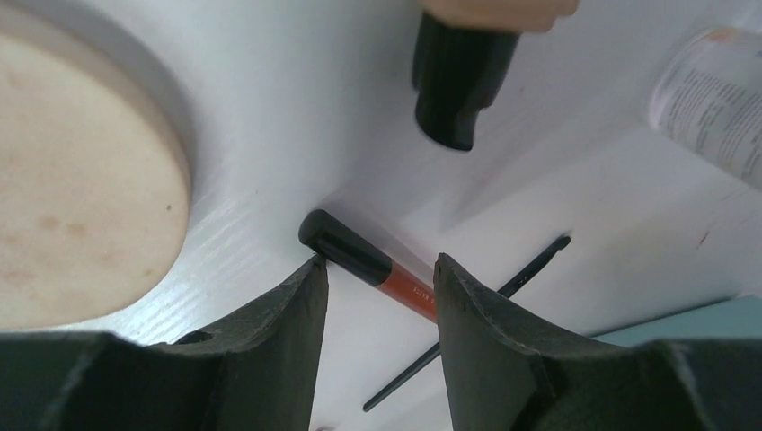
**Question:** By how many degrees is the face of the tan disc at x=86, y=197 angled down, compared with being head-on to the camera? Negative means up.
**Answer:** 36

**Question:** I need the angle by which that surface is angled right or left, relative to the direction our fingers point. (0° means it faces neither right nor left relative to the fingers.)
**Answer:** Right by 17°

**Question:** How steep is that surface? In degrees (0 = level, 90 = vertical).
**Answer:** 2°

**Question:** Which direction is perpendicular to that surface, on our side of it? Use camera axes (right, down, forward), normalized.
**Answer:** (0.29, 0.61, -0.74)

